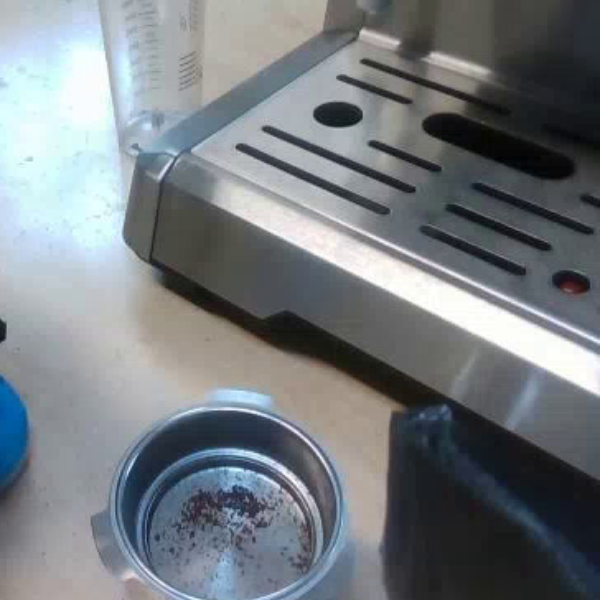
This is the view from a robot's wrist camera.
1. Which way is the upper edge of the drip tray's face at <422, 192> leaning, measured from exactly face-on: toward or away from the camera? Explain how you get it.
Normal (right, down, forward): [0.05, -0.74, -0.67]
Result: Away
